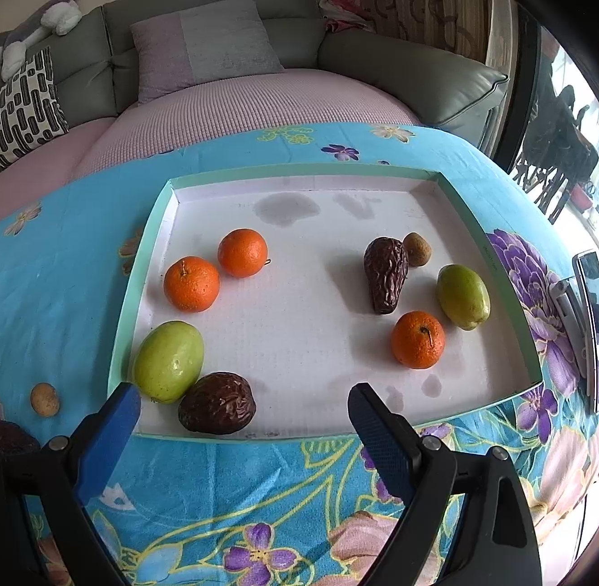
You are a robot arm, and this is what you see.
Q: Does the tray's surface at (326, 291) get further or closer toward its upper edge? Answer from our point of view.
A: further
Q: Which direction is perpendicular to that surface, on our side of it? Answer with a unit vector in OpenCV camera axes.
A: (0.04, -0.55, -0.83)
